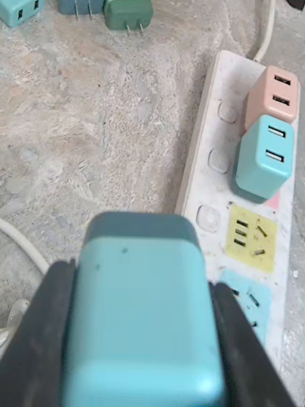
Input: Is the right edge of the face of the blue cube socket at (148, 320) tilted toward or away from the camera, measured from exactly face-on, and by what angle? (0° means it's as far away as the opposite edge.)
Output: 3 degrees away
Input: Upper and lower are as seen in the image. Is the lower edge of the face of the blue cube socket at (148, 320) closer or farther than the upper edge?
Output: closer
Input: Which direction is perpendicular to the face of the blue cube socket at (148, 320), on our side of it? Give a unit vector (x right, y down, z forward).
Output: [0.04, -0.79, -0.61]
